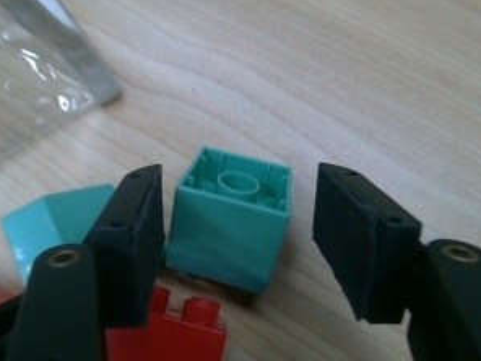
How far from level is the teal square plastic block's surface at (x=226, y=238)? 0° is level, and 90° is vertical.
35 degrees

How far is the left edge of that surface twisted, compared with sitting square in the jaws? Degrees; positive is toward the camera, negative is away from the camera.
-8

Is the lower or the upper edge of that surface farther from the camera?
Lower

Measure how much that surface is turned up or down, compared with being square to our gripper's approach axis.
0 degrees

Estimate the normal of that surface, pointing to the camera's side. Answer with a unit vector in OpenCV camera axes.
[-0.05, 0.34, -0.94]

